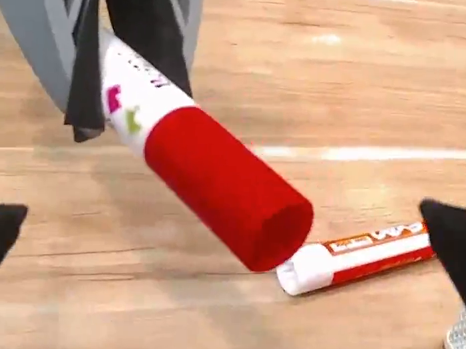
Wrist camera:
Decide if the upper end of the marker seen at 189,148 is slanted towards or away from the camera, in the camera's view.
away
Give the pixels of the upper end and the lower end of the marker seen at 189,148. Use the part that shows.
87,44 and 295,253
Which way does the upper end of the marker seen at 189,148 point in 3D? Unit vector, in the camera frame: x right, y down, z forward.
(-0.59, -0.57, 0.58)
